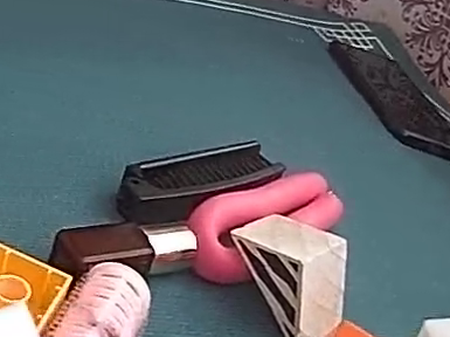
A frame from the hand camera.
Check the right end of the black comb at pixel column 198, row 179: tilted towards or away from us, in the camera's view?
Away.
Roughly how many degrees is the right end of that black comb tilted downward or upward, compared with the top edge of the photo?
Up by 19 deg.
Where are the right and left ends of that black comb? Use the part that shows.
column 278, row 152 and column 117, row 206
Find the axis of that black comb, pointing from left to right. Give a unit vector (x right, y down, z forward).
x=0.61, y=-0.20, z=0.76
